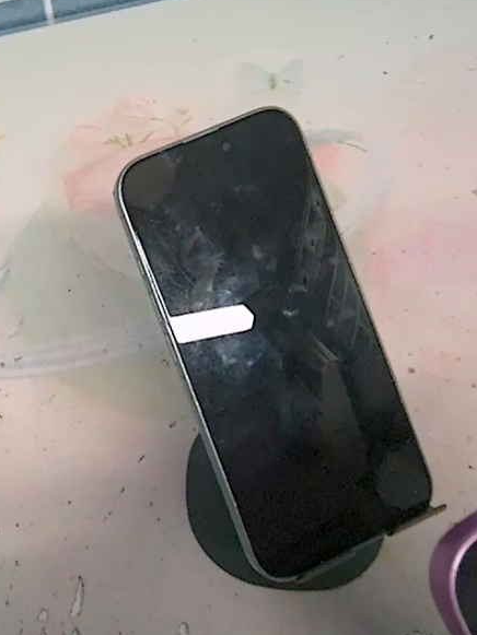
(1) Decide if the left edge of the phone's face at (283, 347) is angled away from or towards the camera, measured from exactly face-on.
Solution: Towards the camera
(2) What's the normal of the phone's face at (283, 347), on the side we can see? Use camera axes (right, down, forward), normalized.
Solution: (0.34, -0.05, -0.94)
